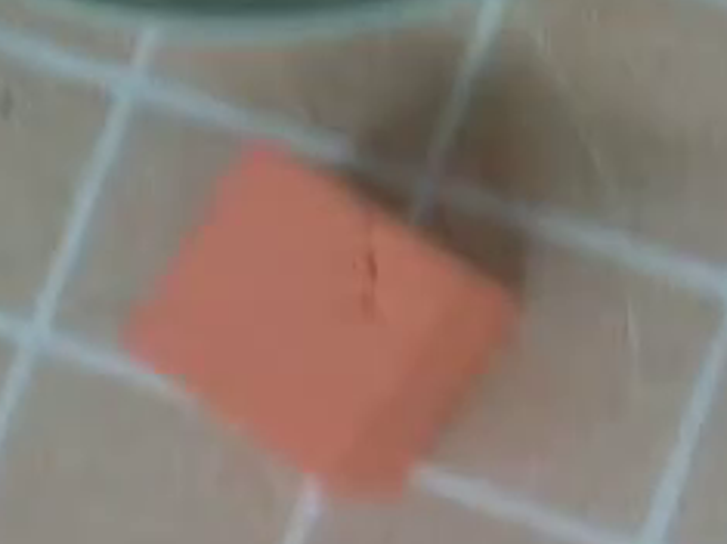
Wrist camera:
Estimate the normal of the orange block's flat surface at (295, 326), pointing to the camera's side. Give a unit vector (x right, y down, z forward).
[-0.27, -0.12, -0.95]
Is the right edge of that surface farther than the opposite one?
Nope
